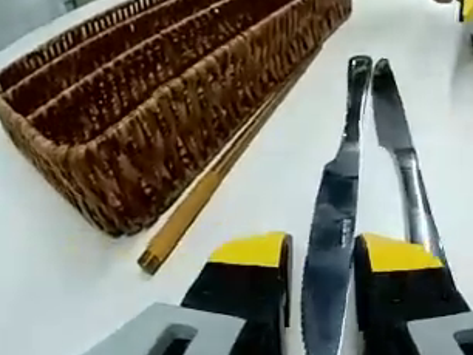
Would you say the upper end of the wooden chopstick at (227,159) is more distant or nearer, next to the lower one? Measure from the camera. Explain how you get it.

Ends: upper (316,49); lower (143,269)
Axis, lower to upper (right, down, forward): [0.49, -0.68, 0.54]
Result: more distant

